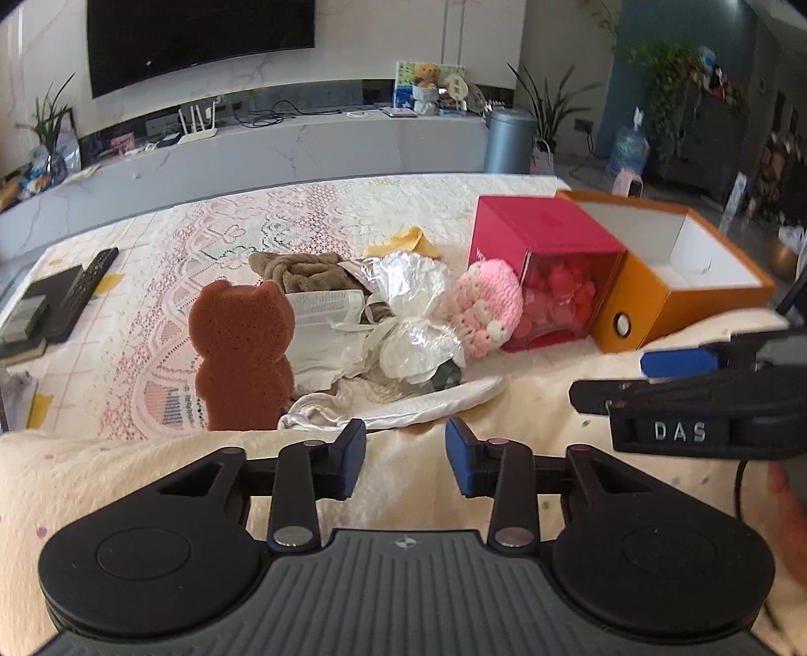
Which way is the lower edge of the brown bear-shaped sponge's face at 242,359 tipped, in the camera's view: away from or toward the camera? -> Away
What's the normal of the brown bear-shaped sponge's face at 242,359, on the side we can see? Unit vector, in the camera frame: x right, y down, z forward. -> [0.22, 0.29, -0.93]
